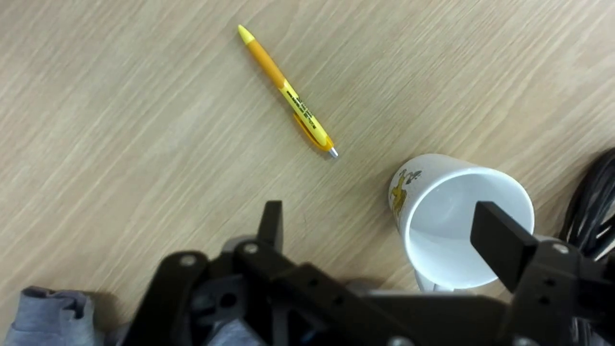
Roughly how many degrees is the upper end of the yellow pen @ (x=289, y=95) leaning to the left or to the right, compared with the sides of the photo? 35° left
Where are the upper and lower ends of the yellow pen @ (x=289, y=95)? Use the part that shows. (x=239, y=25) and (x=334, y=158)
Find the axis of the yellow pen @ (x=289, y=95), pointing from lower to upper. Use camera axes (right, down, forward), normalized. [-0.58, -0.77, -0.25]
